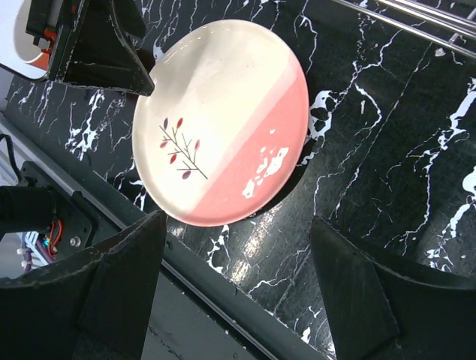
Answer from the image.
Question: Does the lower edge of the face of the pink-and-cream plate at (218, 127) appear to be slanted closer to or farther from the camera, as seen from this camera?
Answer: Closer

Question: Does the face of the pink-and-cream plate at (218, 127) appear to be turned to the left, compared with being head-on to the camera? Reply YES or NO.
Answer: YES

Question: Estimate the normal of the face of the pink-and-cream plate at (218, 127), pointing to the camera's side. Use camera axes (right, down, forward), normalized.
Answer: [-0.47, -0.07, -0.88]

